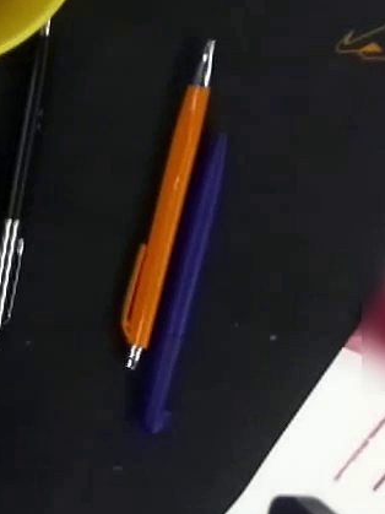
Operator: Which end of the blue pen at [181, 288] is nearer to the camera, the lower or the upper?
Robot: upper
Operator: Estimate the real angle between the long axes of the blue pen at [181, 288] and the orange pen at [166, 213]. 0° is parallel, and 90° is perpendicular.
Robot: 2 degrees
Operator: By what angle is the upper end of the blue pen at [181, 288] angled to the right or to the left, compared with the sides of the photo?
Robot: right by 14 degrees
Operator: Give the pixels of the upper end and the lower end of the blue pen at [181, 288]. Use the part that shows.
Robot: [220, 133] and [146, 432]
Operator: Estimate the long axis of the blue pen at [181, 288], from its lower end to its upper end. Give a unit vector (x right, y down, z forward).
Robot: (0.20, -0.96, -0.20)
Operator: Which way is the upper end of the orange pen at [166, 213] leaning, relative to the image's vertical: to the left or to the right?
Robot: right
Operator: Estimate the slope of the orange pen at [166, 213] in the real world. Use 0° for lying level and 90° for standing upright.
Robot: 3 degrees
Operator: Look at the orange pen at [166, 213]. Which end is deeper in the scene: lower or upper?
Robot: lower
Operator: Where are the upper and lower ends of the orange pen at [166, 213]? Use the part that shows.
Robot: [212, 41] and [125, 367]
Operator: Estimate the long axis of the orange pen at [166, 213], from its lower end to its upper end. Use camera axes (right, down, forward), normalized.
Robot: (0.23, -0.95, -0.19)
